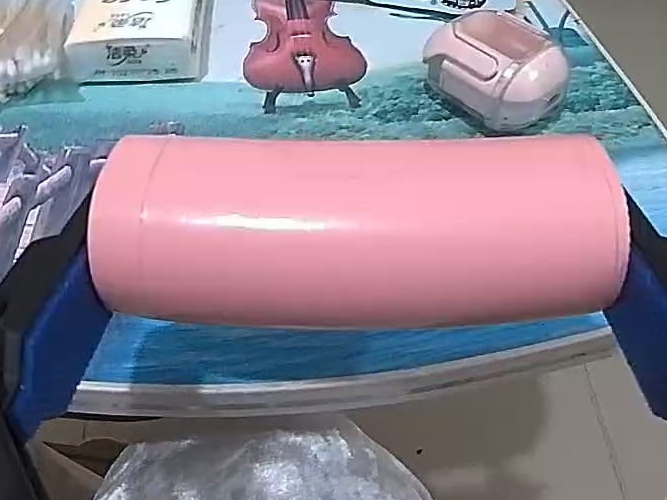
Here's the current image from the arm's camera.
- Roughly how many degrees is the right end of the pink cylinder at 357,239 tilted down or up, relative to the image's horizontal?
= 0°
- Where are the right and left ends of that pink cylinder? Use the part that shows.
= 627,225 and 88,222
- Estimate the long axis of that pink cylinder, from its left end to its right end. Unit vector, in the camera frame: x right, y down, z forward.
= [1.00, 0.01, -0.02]
